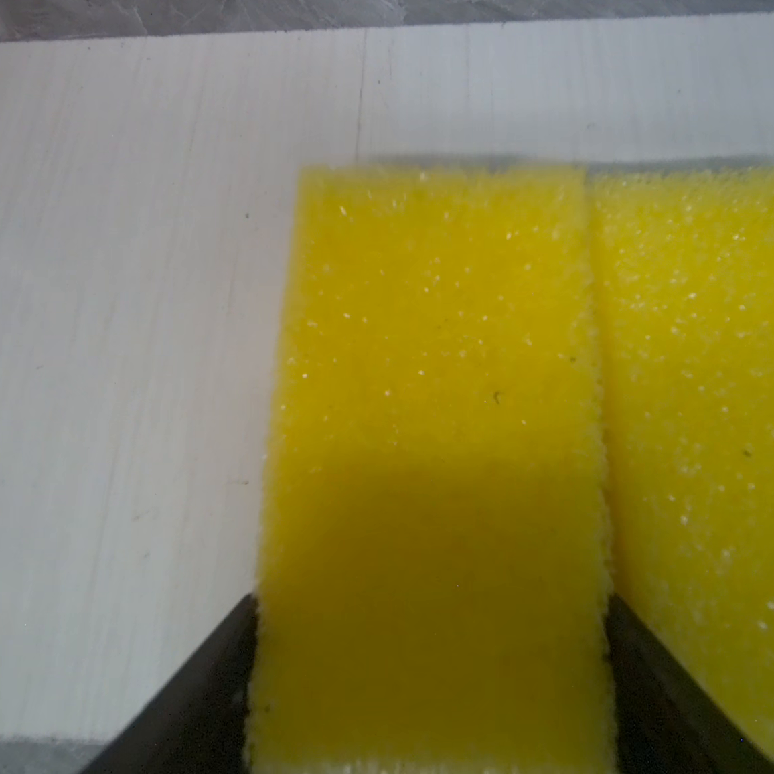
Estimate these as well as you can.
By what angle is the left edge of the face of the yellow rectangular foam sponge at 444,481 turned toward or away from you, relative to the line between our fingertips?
Away from me by 4°.

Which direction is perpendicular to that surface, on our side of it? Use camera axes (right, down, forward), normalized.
(-0.16, -0.28, -0.95)

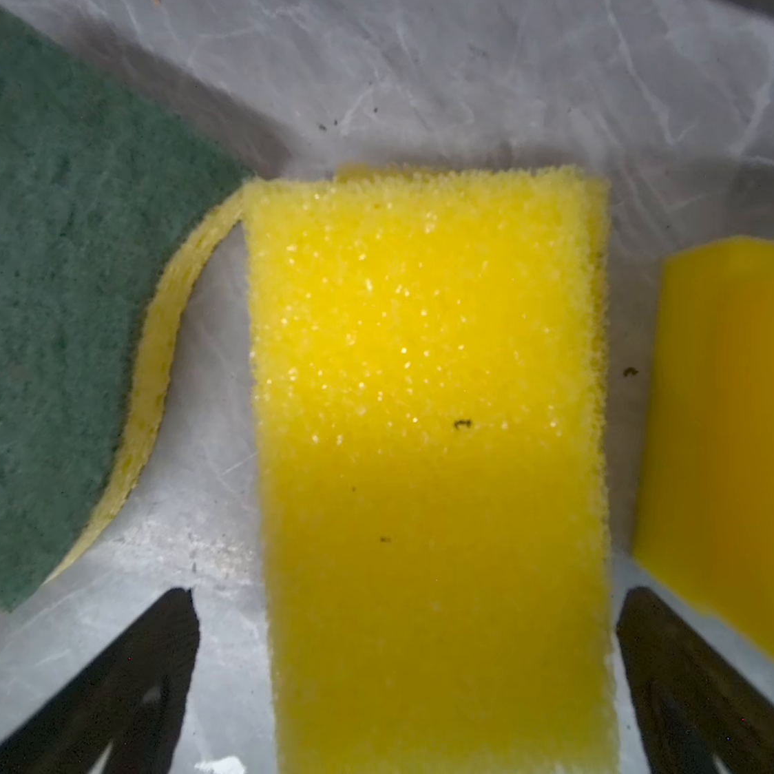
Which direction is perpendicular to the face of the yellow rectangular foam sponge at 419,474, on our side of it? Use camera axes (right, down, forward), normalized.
(0.00, 0.07, -1.00)

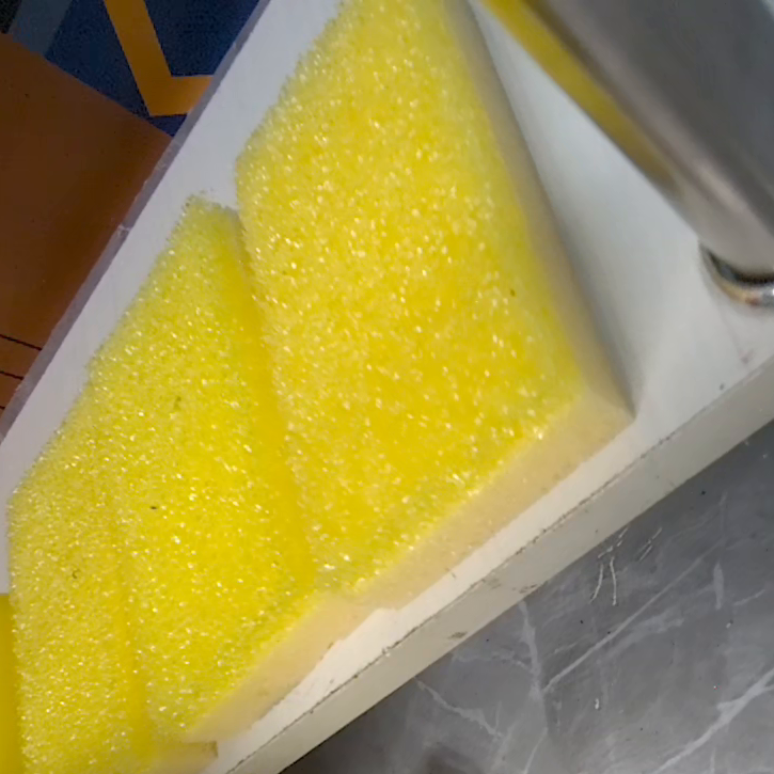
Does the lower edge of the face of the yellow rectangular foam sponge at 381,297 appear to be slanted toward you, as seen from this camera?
Yes.

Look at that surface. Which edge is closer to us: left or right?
The right edge.

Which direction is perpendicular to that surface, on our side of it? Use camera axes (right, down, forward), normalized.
(-0.77, -0.29, -0.56)

